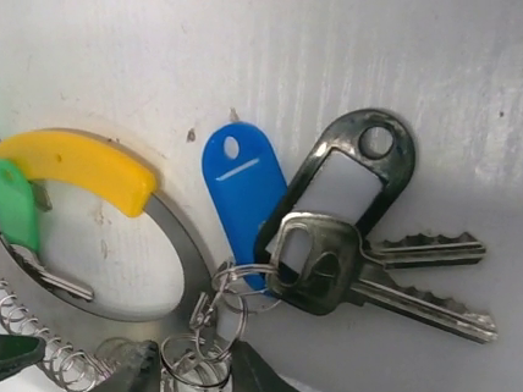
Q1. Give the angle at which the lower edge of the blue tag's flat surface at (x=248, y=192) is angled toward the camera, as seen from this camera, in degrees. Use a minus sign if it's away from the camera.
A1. -5

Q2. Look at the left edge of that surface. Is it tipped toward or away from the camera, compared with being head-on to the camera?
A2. away

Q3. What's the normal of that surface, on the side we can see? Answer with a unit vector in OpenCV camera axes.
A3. [-0.47, 0.08, -0.88]

